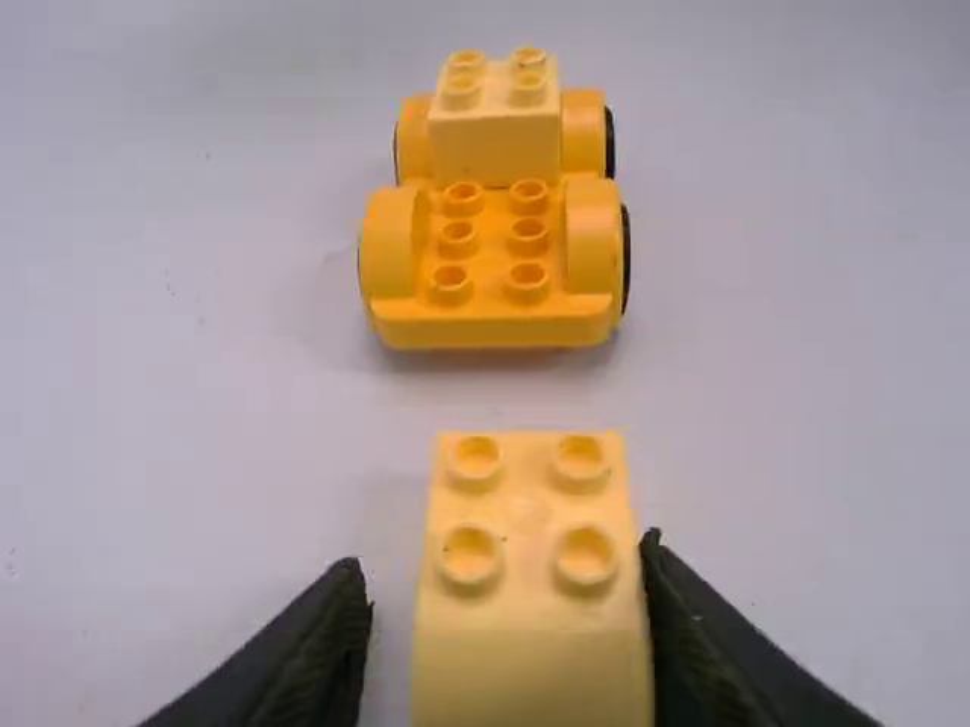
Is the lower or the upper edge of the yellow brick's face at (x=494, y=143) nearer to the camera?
Upper
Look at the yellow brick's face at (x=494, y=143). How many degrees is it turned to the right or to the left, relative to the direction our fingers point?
Left by 4 degrees
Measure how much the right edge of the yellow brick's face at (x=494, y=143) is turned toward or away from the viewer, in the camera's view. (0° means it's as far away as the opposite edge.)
Toward by 4 degrees
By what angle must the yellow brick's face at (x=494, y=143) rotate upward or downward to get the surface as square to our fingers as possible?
Turn it up by 7 degrees
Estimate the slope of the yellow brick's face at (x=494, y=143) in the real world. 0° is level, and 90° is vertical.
74 degrees
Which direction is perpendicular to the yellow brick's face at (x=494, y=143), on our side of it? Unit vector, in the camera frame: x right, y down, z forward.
x=-0.09, y=0.54, z=-0.84
